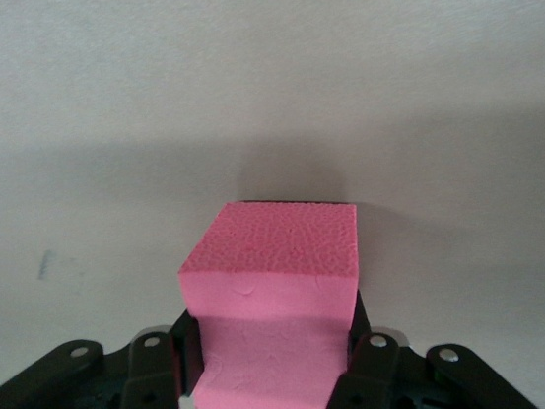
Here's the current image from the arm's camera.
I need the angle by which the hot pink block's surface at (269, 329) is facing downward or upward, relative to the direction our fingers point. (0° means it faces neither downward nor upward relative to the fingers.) 16° downward
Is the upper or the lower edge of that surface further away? the lower edge
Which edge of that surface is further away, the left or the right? the left edge
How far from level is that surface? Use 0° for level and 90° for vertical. 6°
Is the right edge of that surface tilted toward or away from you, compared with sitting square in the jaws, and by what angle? 6° toward me
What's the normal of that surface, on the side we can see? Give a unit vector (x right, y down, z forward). [-0.17, 0.43, -0.89]
